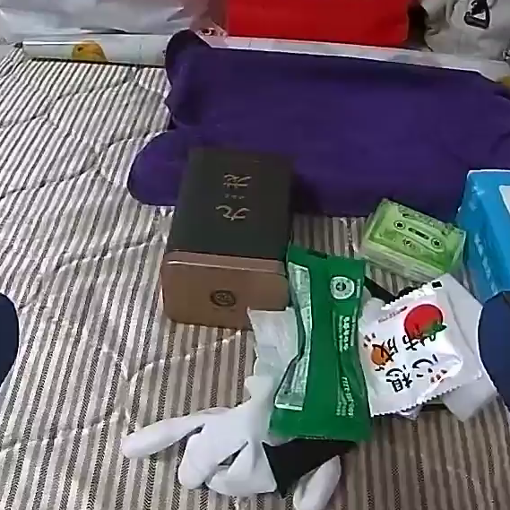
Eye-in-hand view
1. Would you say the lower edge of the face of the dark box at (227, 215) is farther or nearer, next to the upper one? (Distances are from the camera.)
nearer
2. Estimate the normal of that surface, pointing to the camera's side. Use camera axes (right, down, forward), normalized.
(0.04, -0.66, -0.75)
